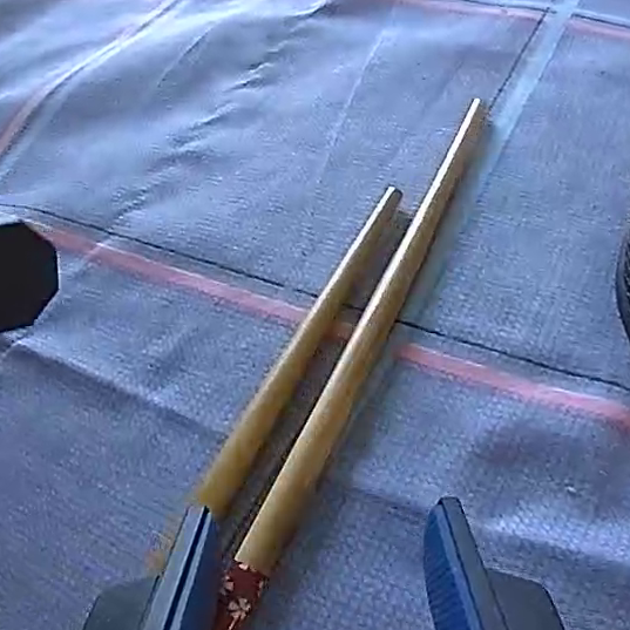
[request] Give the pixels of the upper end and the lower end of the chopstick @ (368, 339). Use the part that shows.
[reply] (484, 103) and (248, 574)
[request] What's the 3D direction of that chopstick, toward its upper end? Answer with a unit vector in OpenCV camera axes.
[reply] (0.42, -0.74, 0.53)
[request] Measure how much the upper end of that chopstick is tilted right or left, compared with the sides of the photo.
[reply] Right by 27 degrees.
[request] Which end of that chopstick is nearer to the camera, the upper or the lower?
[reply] Lower.
